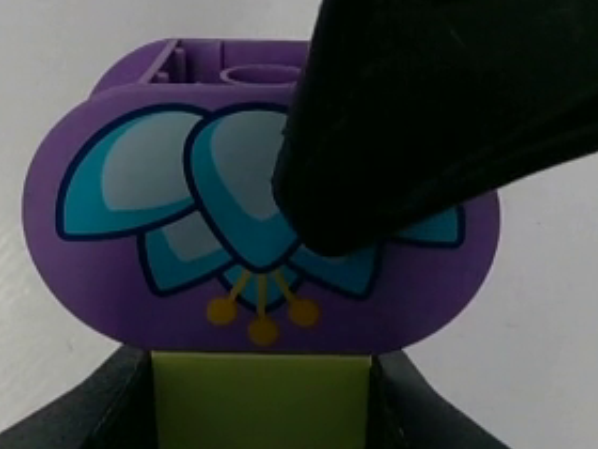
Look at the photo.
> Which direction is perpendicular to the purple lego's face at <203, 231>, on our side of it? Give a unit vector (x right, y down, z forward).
[0.01, 0.30, -0.95]
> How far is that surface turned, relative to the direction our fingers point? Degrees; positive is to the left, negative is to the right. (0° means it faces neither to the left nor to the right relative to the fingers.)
-1
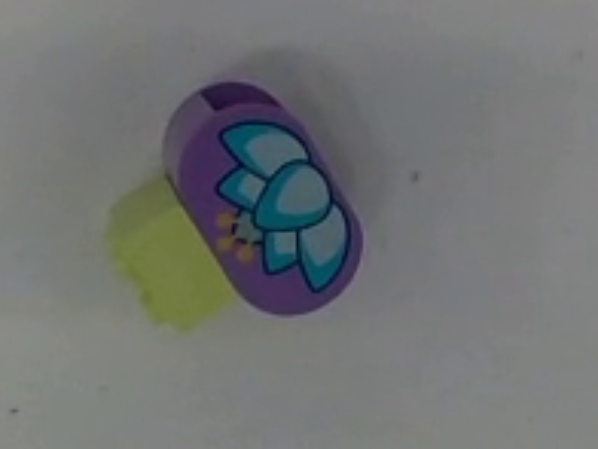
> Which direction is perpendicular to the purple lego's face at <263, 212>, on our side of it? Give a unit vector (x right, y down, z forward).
[0.23, 0.29, -0.93]
